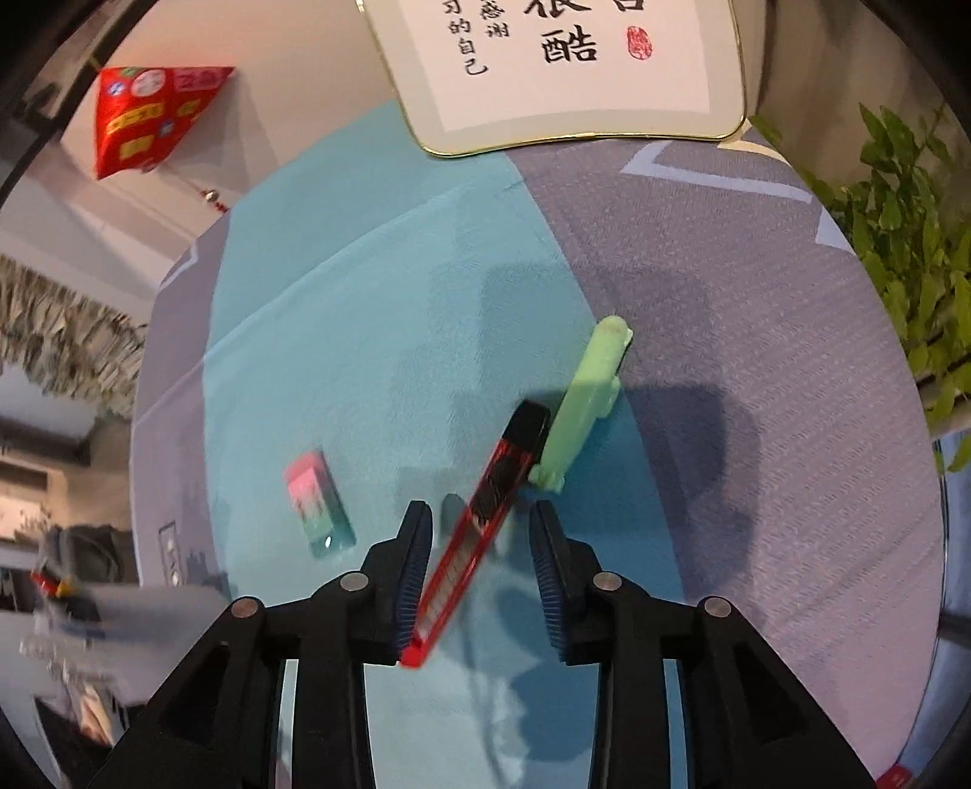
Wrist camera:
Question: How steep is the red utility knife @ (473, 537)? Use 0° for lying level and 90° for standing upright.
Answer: 3°

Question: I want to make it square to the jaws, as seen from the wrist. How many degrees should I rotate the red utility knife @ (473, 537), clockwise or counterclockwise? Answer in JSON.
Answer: {"turn": "CCW", "degrees": 26}

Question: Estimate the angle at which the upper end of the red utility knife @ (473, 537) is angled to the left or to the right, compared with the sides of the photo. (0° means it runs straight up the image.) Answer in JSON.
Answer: {"direction": "right", "degrees": 27}

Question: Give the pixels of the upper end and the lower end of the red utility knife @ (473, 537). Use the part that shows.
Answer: (538, 403) and (404, 668)

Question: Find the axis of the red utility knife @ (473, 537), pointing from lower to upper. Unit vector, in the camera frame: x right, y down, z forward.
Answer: x=0.43, y=-0.90, z=0.05

